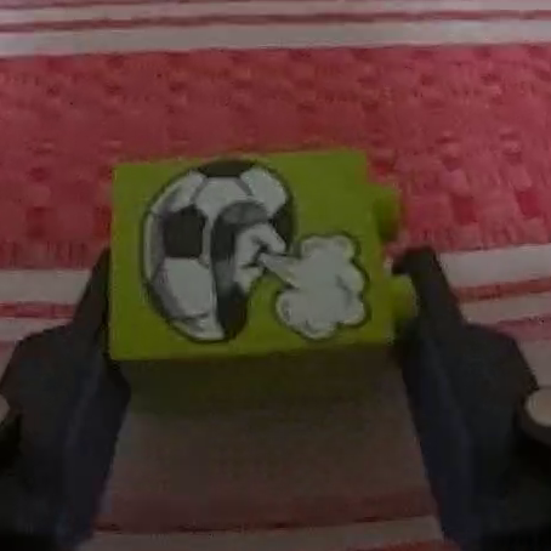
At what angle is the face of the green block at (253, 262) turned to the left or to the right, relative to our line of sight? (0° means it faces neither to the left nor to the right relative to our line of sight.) 0°
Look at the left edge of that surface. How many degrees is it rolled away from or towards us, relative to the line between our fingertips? 0°
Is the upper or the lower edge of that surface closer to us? lower
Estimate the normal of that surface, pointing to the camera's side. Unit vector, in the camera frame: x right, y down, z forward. [0.03, -0.39, -0.92]
